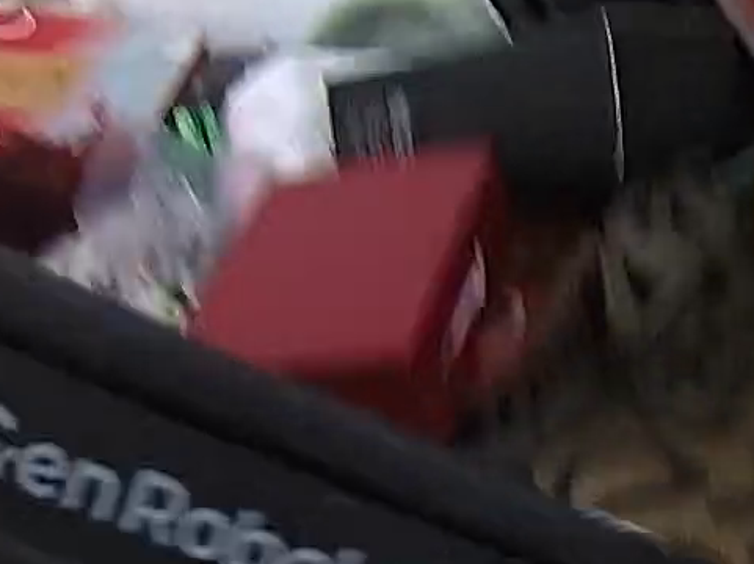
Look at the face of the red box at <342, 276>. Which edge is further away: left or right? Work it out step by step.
Normal (right, down, forward): x=-0.31, y=-0.77, z=-0.56
Result: Left.
